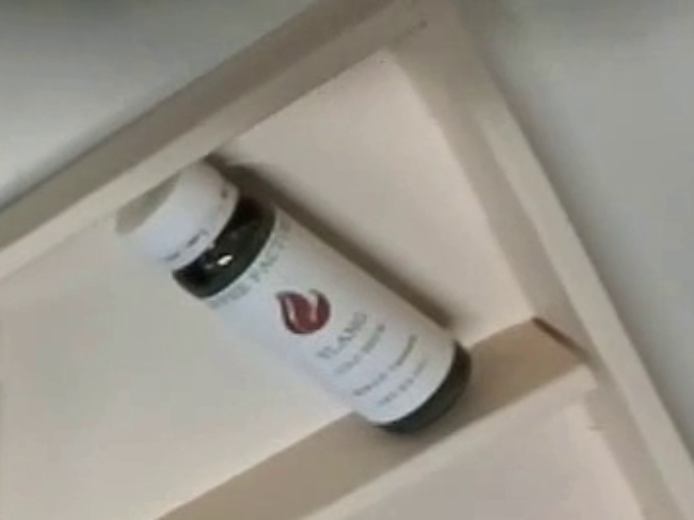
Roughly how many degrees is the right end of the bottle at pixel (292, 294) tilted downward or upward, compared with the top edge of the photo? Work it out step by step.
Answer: Ends: right (449, 409); left (143, 186)
Result: 36° down
